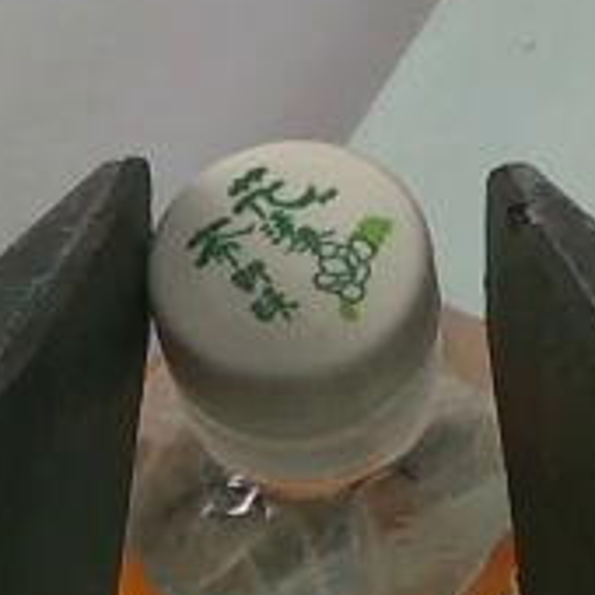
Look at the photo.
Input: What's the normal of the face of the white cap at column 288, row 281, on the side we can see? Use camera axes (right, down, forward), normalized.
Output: (-0.05, -0.44, -0.90)
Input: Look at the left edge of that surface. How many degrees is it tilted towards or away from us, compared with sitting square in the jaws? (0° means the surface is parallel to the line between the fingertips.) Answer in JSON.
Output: {"direction": "away", "degrees": 1}
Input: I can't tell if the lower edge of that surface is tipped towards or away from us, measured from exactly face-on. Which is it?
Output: towards
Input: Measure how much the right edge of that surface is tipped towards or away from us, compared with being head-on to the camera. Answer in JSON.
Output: {"direction": "towards", "degrees": 3}
